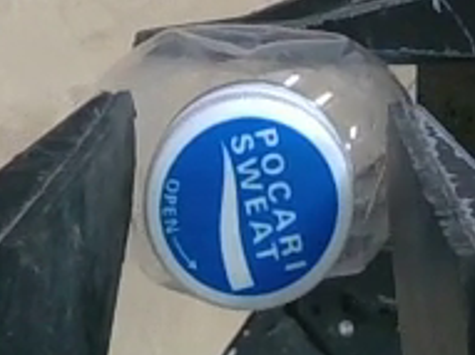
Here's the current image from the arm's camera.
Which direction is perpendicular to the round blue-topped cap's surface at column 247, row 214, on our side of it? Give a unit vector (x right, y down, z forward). (-0.02, 0.14, -0.99)
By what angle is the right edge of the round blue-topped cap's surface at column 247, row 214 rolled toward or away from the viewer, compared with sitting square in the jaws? Away from the viewer by 2 deg.
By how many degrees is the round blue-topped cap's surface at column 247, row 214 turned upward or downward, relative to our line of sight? Downward by 10 deg.
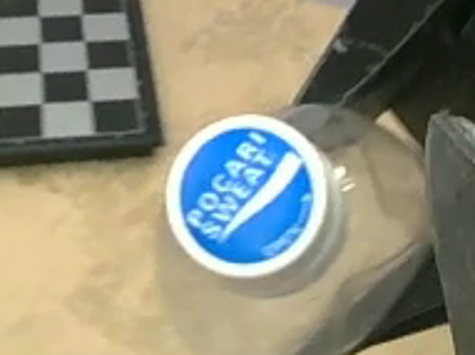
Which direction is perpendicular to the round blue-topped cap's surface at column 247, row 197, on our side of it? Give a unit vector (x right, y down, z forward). (-0.17, -0.15, -0.97)
